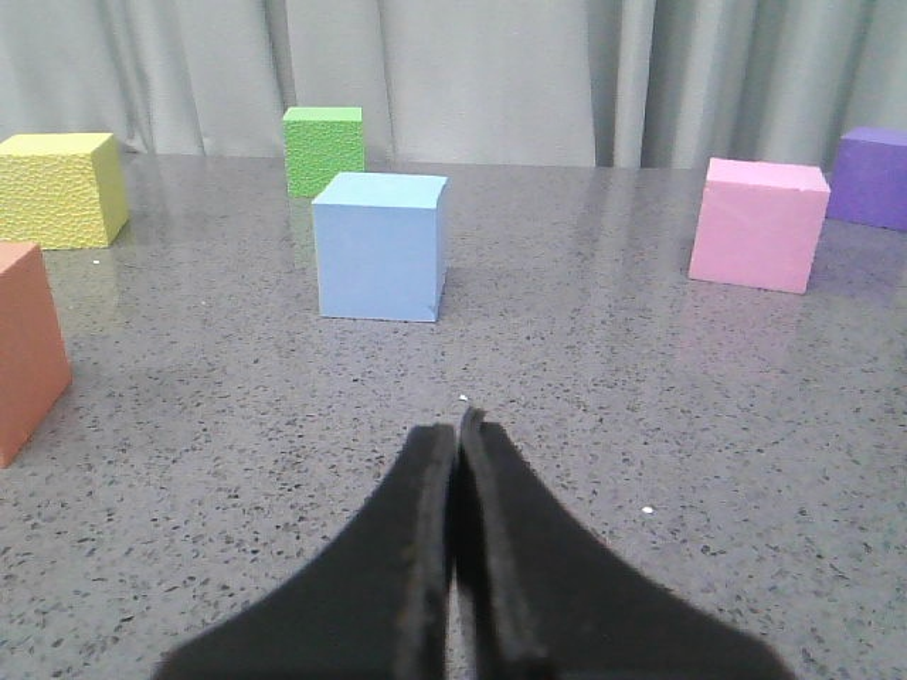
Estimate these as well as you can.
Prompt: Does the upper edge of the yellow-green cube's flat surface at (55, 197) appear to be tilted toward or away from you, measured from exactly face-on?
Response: Toward

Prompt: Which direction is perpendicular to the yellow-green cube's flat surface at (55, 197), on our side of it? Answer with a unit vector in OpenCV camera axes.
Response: x=0.23, y=0.46, z=-0.86

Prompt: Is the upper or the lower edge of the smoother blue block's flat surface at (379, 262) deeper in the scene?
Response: Lower

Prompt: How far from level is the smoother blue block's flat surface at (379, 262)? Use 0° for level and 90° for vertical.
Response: 89°

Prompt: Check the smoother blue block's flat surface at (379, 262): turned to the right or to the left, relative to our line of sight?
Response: Left

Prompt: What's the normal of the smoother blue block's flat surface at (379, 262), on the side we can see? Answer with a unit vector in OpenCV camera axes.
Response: x=-0.07, y=0.47, z=-0.88

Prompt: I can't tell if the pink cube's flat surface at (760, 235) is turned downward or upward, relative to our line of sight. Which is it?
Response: Down

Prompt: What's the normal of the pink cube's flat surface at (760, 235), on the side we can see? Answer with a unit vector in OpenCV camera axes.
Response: x=-0.37, y=0.42, z=-0.83

